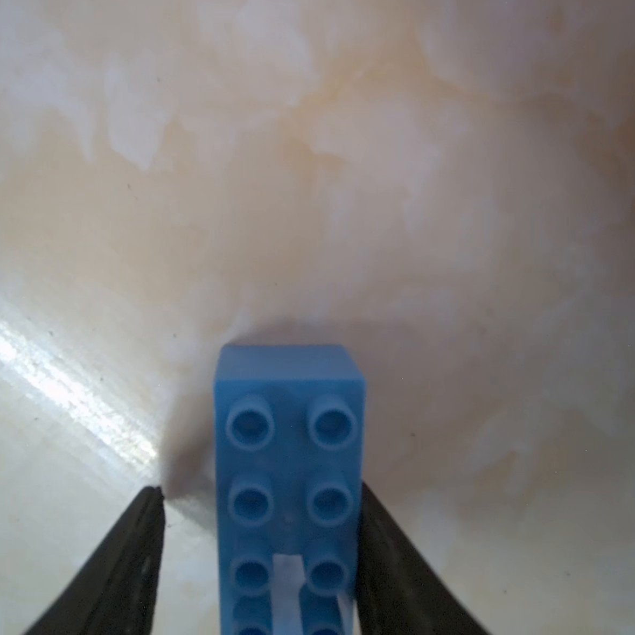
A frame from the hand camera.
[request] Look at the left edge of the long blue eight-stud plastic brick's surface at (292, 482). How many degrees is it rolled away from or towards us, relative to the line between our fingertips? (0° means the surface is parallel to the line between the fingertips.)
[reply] 0°
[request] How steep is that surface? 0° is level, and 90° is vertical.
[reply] 1°
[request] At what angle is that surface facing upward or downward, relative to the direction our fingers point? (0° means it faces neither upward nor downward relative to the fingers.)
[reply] 18° upward
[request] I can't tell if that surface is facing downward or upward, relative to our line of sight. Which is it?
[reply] downward
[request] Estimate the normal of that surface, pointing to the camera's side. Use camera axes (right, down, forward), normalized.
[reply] (0.15, 0.19, -0.97)
